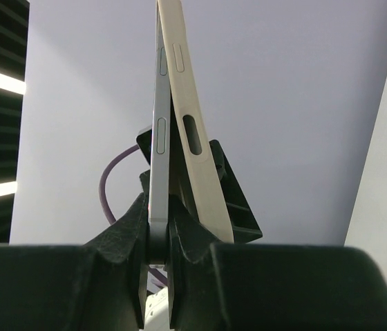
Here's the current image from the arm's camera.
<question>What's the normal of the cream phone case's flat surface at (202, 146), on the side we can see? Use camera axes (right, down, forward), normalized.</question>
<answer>x=0.30, y=-0.33, z=-0.89</answer>
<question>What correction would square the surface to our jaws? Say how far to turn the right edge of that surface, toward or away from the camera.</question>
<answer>turn it 11 degrees toward the camera</answer>
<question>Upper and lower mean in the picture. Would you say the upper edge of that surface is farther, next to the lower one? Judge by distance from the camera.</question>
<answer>yes</answer>
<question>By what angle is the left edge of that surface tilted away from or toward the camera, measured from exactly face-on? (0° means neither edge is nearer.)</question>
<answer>21 degrees toward</answer>
